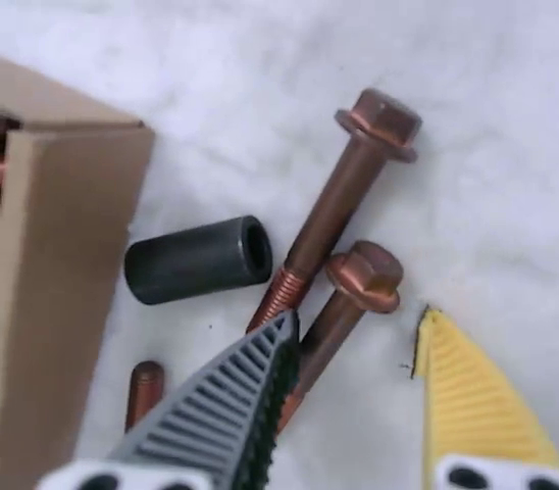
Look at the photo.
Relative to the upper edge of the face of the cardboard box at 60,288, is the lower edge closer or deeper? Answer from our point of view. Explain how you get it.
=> Normal (right, down, forward): [0.91, 0.40, -0.14]
Result: deeper
